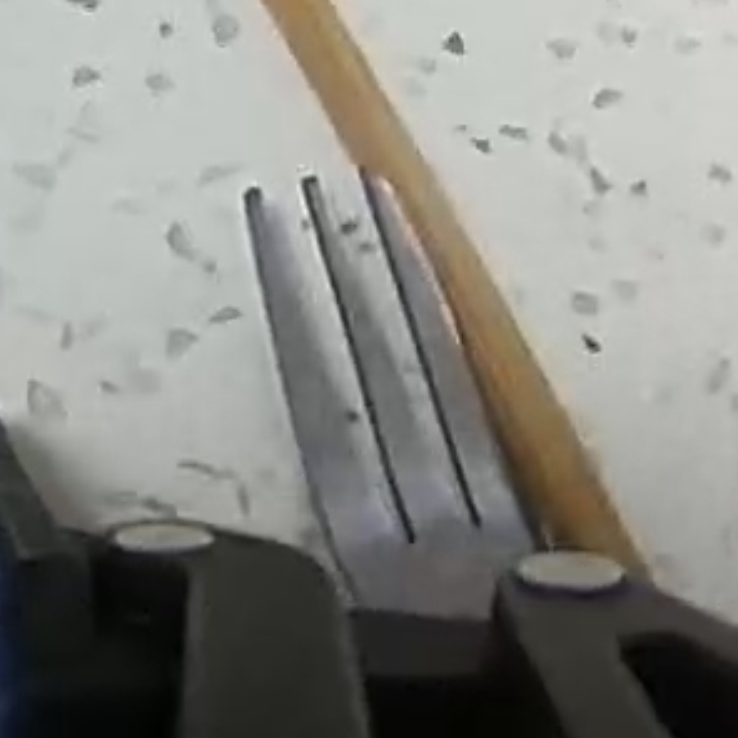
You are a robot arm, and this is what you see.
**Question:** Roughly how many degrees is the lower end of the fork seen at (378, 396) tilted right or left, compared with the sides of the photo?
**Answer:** 17 degrees right.

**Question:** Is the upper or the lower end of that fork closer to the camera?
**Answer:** Lower.

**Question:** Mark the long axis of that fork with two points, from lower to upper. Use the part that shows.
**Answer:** (446, 624) and (305, 169)

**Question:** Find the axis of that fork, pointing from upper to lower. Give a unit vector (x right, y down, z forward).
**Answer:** x=0.26, y=0.80, z=-0.53

